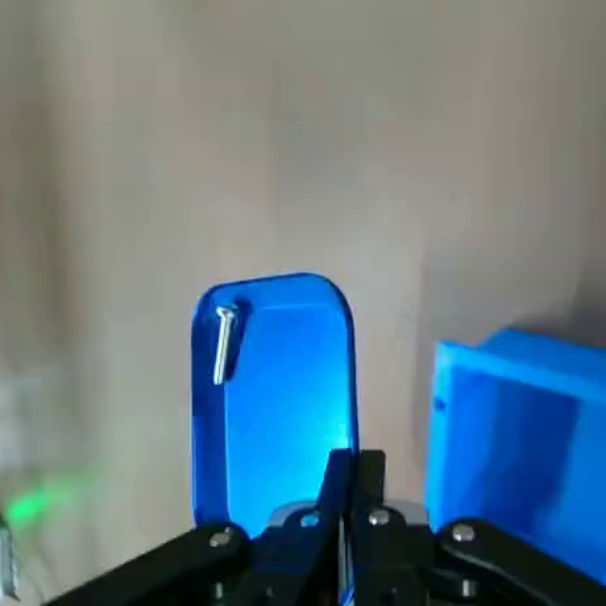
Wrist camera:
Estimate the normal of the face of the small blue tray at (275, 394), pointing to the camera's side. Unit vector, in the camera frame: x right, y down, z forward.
(-0.38, -0.01, -0.92)

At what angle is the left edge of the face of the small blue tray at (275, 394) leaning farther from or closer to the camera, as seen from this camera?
farther by 26 deg

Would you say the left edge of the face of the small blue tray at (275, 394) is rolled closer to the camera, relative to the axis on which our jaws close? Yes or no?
no

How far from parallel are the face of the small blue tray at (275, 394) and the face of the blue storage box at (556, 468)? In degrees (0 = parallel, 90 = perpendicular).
24 deg

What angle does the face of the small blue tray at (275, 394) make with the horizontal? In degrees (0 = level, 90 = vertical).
23 deg

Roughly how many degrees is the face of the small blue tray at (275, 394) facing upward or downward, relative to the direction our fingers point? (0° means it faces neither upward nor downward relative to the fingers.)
up by 8 deg

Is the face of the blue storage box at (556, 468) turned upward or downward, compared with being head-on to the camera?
down

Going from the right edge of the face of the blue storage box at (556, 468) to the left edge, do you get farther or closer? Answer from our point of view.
farther

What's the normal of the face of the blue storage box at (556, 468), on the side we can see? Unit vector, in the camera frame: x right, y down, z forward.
(-0.66, 0.22, -0.72)

